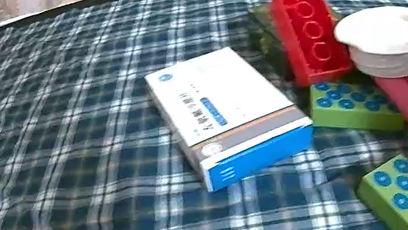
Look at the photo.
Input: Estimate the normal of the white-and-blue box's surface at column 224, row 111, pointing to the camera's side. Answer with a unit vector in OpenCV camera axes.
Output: (-0.14, -0.77, -0.62)
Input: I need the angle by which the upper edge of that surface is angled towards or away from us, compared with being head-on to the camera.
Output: 51 degrees away.
